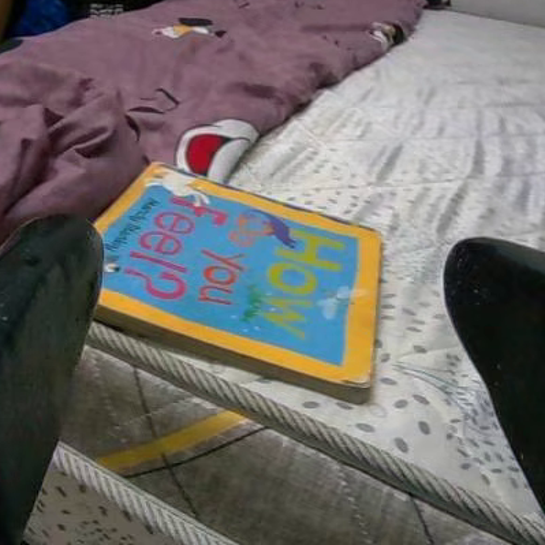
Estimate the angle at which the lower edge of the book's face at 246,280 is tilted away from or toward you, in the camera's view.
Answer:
50 deg toward me
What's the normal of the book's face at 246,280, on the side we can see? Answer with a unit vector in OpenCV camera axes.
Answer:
[0.20, -0.77, -0.61]
